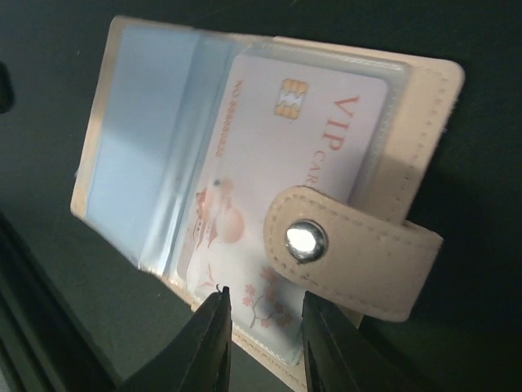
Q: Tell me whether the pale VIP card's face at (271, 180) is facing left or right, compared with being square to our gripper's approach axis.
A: Left
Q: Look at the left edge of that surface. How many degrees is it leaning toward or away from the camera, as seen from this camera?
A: Away by 30 degrees
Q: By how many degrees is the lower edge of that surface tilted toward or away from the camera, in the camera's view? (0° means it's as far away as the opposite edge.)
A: Toward by 5 degrees
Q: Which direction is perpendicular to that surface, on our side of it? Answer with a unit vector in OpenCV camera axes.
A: (-0.52, -0.03, -0.85)
